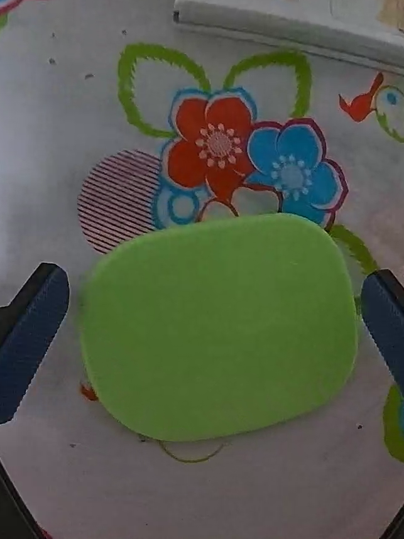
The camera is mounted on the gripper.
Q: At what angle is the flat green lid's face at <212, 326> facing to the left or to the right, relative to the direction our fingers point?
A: 7 deg to the right
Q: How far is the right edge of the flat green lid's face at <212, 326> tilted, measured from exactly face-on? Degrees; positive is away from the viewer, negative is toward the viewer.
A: 7
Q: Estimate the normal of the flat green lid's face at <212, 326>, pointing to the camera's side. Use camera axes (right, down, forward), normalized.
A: x=0.10, y=0.00, z=-1.00
